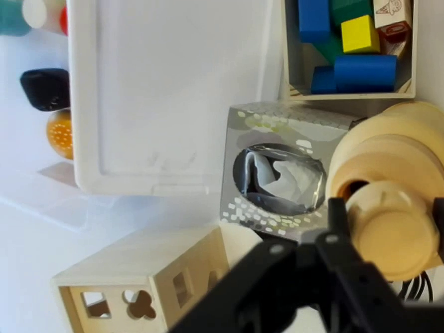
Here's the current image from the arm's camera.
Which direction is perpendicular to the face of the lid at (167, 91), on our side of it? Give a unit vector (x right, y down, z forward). [0.20, 0.30, -0.93]
